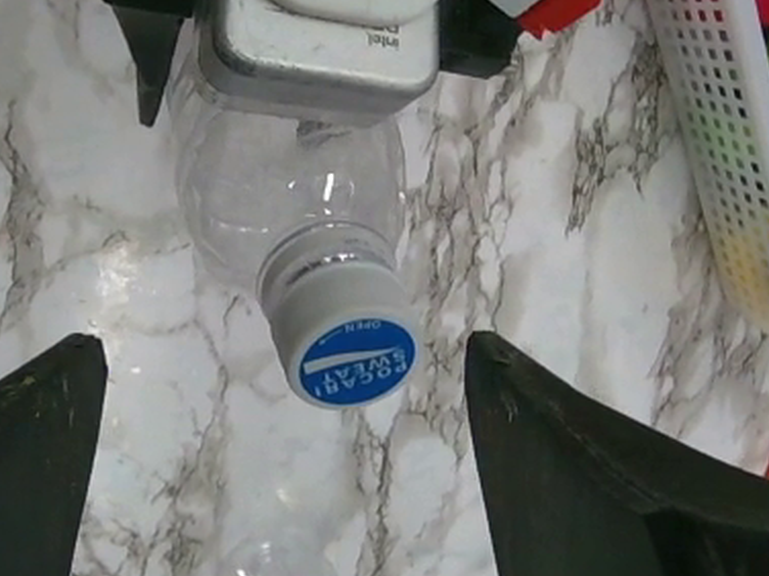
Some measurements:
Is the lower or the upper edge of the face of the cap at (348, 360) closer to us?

Upper

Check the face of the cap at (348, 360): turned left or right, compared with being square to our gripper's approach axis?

Right

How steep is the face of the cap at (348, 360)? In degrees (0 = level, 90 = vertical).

26°

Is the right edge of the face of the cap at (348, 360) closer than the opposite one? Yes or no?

No

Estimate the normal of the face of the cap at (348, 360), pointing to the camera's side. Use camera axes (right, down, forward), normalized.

[0.30, 0.61, -0.73]

